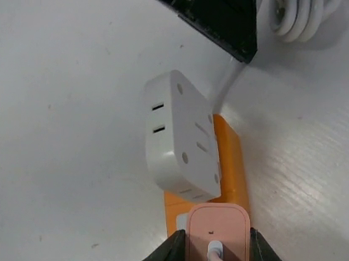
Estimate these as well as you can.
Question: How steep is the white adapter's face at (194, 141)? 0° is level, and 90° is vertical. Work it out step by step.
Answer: Normal (right, down, forward): (0.80, -0.34, -0.50)
Up: (-0.45, -0.39, -0.80)
Result: 80 deg.

